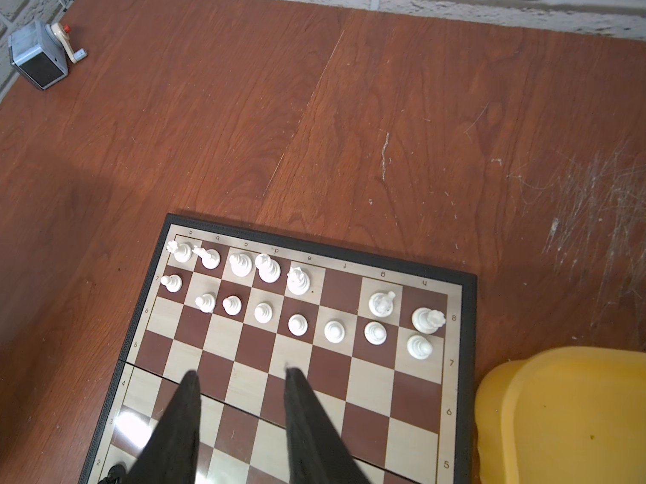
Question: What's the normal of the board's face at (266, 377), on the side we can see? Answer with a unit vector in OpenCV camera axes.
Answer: [0.00, -0.28, -0.96]

